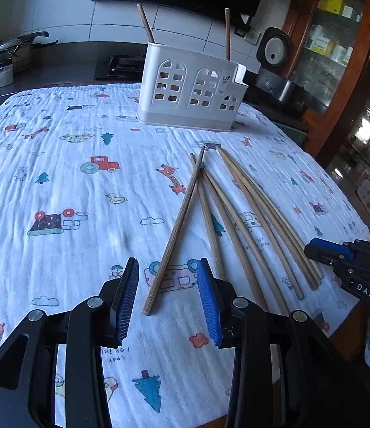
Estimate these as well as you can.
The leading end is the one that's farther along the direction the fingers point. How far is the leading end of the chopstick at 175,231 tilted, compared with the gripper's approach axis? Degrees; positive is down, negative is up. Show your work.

Ends: upper 204,147; lower 145,314
Axis, lower to upper (right, down, forward): x=0.24, y=-0.71, z=0.66
Fingers: x=-0.09, y=-0.27, z=0.96
Result: -33

